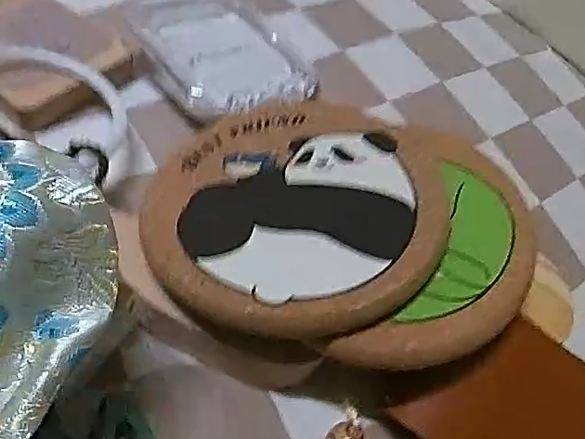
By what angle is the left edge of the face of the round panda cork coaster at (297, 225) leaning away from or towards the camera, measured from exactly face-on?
away by 3°
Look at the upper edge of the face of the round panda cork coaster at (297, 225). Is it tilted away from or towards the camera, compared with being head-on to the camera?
away
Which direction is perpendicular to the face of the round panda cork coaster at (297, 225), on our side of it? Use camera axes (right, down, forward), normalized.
x=-0.05, y=-0.73, z=-0.68
